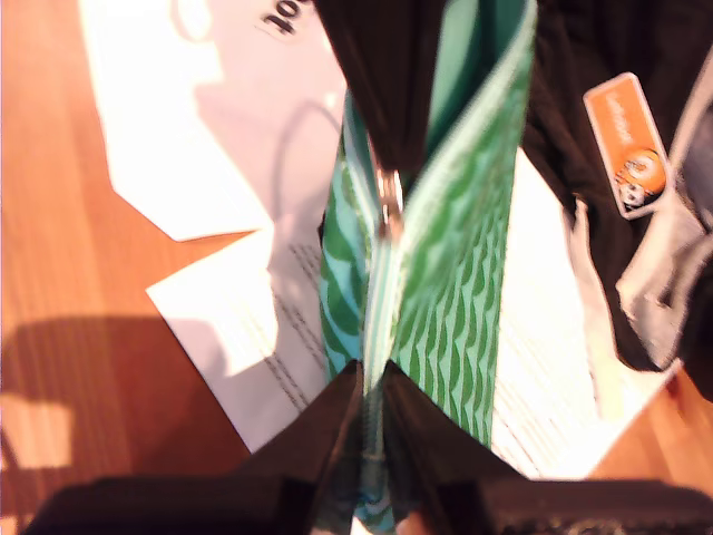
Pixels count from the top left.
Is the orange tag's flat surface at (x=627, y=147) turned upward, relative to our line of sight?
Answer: yes
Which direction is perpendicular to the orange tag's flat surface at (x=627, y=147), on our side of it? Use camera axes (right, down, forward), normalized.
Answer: (-0.60, -0.14, -0.79)
